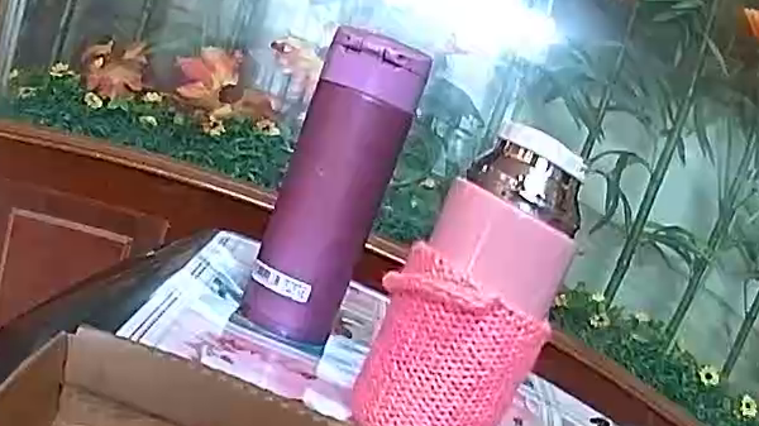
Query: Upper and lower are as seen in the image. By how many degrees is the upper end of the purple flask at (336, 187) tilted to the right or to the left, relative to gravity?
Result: left by 1°
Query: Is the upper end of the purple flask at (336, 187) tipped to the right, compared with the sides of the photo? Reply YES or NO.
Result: YES
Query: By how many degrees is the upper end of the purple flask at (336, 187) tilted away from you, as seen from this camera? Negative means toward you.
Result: -3
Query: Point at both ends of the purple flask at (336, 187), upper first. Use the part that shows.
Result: (391, 38) and (276, 339)
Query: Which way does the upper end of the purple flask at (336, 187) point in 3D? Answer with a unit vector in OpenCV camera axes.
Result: x=0.40, y=-0.92, z=-0.06
